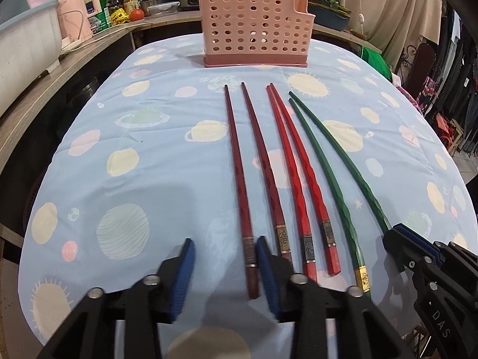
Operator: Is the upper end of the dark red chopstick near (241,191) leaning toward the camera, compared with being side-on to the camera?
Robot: no
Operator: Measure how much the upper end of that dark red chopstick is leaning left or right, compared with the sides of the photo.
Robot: 8 degrees left
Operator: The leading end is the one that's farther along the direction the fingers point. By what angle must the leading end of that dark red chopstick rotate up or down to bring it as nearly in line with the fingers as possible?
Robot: turn it 44 degrees down
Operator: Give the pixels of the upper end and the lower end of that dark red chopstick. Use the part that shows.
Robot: (225,85) and (254,298)
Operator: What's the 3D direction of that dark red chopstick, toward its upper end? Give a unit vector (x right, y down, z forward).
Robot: x=-0.11, y=-0.82, z=0.56
